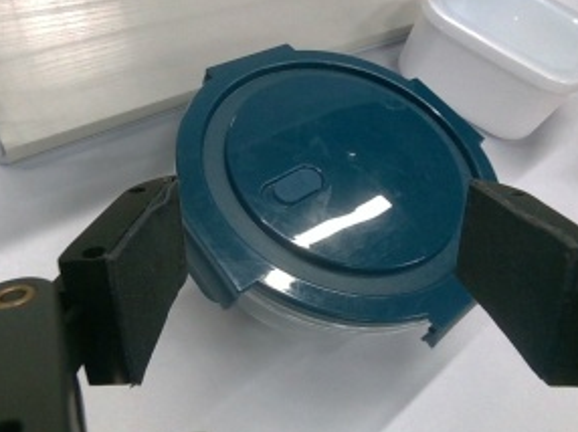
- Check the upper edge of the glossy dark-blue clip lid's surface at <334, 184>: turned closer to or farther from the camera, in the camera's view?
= Farther.
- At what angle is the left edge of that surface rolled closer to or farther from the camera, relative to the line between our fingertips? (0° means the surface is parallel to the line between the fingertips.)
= Closer by 12°.
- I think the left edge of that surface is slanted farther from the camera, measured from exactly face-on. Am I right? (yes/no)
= No.
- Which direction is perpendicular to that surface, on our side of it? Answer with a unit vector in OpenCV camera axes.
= (0.20, -0.52, -0.83)
